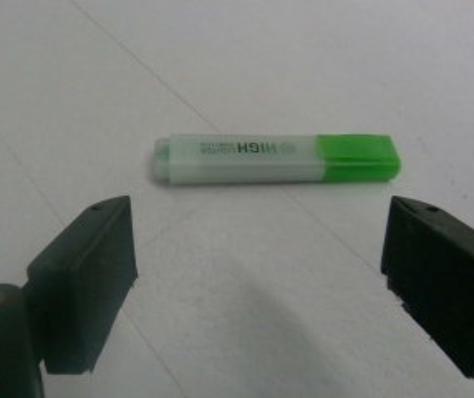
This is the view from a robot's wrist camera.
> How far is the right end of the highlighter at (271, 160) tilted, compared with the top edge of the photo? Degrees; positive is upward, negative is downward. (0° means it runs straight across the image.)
0
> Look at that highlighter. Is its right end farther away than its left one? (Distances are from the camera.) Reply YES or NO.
YES
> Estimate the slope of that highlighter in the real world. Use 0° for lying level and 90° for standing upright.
0 deg
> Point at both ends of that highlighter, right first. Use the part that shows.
(400, 159) and (151, 160)
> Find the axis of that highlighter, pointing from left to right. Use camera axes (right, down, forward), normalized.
(0.99, -0.02, 0.13)
